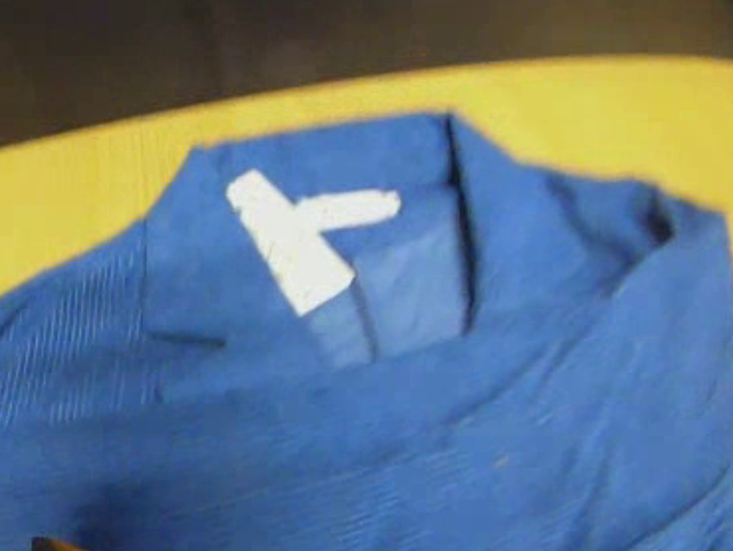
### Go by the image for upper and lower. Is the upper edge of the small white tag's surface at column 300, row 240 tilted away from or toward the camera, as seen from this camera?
away

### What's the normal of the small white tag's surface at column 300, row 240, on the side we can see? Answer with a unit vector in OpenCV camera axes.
x=0.07, y=-0.63, z=-0.77

